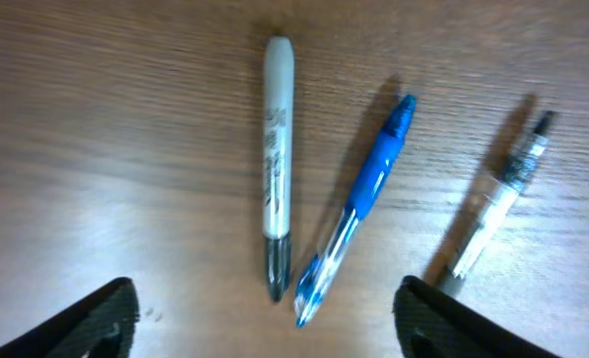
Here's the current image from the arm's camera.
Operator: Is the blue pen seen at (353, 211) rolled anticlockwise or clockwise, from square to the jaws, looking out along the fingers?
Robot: Clockwise
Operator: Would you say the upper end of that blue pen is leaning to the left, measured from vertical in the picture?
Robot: No
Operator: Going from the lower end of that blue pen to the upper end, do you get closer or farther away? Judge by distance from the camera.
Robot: Closer
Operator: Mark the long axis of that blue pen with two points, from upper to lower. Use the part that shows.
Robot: (414, 96) and (294, 324)
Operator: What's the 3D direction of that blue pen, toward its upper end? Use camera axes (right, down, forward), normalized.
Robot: x=0.29, y=-0.80, z=-0.53
